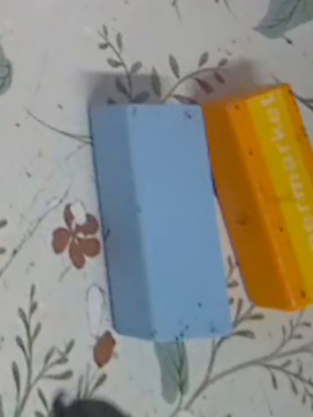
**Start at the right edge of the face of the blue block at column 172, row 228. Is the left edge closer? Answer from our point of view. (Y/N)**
Y

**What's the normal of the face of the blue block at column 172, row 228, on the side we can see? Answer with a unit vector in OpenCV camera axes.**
(0.71, -0.02, -0.70)

